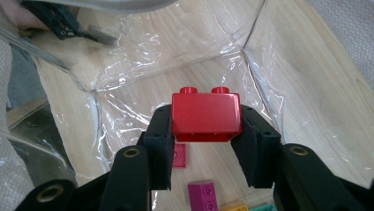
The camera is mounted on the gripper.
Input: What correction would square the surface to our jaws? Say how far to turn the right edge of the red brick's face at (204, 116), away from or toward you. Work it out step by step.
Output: Normal (right, down, forward): x=-0.02, y=-0.28, z=-0.96
Line between the fingertips: x=1.00, y=0.01, z=0.01
Result: Turn it 2° away from me.
